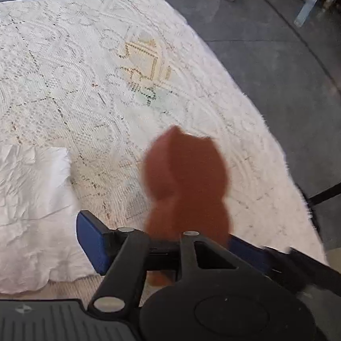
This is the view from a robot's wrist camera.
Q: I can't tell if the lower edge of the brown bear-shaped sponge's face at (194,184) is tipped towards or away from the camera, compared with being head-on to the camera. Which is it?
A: Towards the camera.
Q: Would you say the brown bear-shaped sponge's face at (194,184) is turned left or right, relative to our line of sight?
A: Right.
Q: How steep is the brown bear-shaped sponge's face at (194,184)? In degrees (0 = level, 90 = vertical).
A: 9°.
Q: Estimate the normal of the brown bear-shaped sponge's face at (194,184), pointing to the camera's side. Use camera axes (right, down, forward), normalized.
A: (0.56, -0.34, -0.75)
